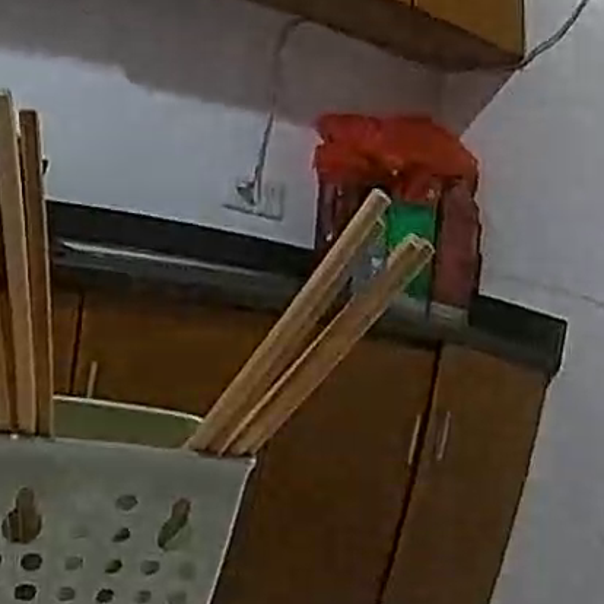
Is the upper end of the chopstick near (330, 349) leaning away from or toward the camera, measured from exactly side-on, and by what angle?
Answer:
13° toward
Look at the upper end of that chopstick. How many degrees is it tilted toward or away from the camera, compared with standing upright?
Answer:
10° toward
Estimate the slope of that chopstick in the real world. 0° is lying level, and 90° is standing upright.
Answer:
58°
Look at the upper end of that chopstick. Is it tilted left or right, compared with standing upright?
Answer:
Right
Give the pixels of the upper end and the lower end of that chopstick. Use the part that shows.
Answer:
(425, 238) and (229, 459)
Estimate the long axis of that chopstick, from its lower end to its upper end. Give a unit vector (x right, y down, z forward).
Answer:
[0.65, -0.73, -0.21]
